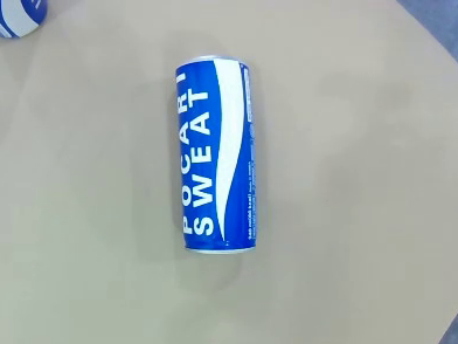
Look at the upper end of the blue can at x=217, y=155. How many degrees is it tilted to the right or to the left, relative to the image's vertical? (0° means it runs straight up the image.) to the left by 2 degrees
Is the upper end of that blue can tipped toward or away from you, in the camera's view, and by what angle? away from me by 6 degrees
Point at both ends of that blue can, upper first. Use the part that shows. x=212, y=56 and x=218, y=253
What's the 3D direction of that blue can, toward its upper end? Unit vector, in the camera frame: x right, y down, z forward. x=-0.01, y=-1.00, z=0.06
